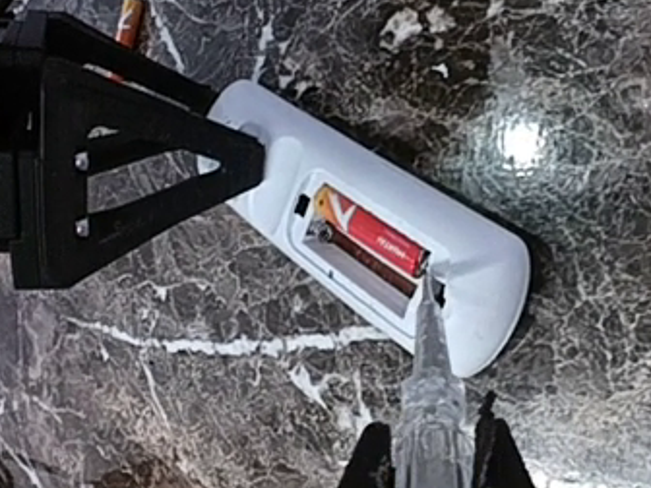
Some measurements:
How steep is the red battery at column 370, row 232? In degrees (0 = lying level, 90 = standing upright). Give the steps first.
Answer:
Ends: right column 424, row 268; left column 315, row 194
Axis, left to right (right, down, forward): (0.65, 0.49, -0.58)
Up: (-0.68, 0.03, -0.73)
Result: 0 degrees
